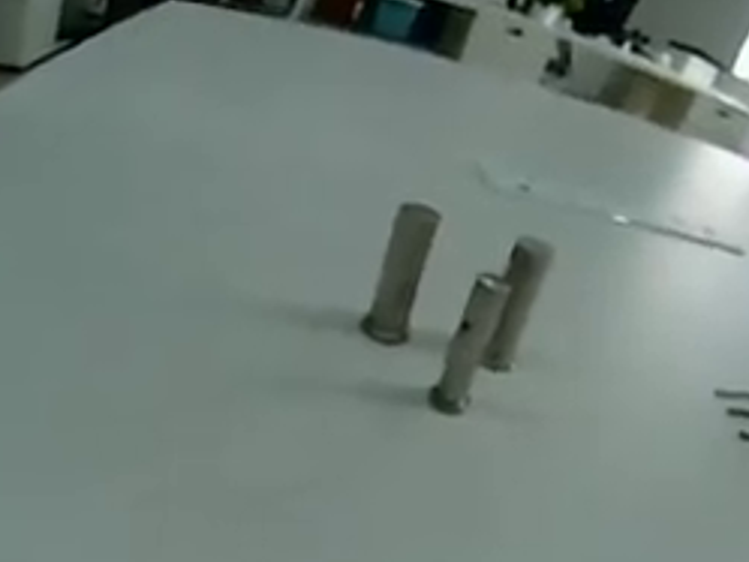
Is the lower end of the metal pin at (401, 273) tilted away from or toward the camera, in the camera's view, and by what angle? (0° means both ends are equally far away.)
27 degrees away
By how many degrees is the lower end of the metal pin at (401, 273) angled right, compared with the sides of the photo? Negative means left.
-16
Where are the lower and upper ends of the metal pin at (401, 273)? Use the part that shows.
(382, 343) and (421, 204)
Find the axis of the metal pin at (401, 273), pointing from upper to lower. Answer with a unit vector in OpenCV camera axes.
x=-0.22, y=0.86, z=0.46
